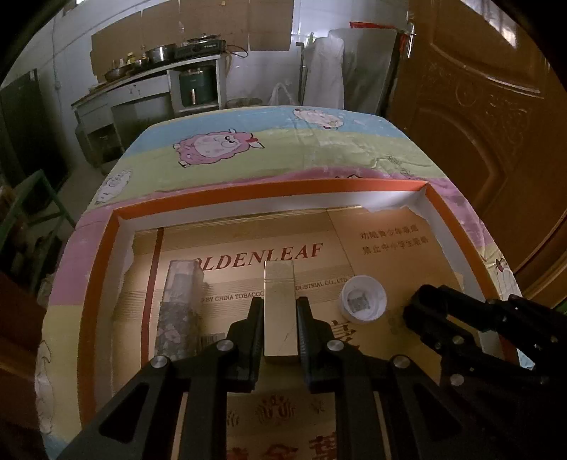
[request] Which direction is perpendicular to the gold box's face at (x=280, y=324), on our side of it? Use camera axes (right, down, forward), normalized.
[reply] x=-0.01, y=-0.64, z=-0.76
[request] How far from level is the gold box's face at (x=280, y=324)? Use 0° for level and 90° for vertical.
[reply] 3°
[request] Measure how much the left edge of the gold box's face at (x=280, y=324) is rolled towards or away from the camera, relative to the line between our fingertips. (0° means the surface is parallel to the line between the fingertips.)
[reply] 2° away
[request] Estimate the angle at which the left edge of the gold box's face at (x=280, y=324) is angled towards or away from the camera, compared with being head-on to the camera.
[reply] 2° away
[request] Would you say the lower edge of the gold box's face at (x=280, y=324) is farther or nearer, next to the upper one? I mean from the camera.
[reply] nearer
